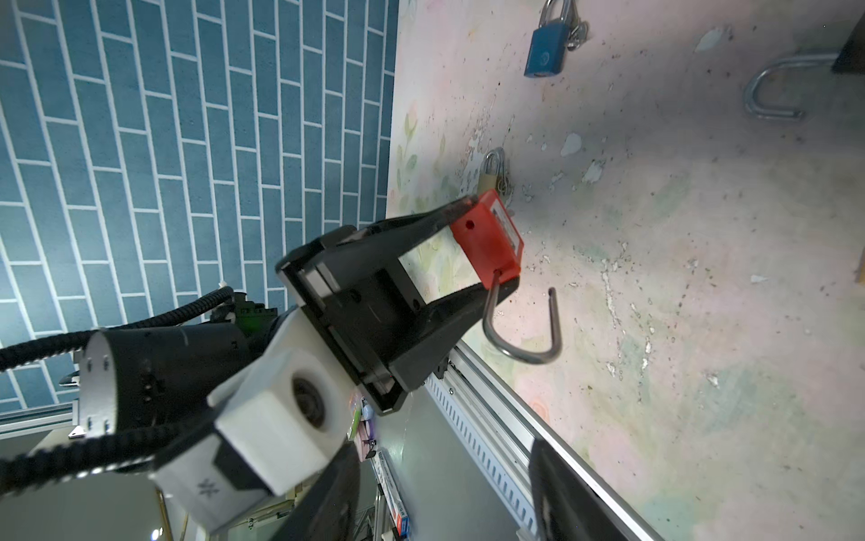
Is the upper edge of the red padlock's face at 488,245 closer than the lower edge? yes
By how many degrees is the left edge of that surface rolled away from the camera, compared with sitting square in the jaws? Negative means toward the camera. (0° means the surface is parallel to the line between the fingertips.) 14
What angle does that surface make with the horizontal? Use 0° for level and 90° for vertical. 49 degrees
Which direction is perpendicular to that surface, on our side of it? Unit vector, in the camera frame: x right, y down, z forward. [-0.26, 0.35, -0.90]
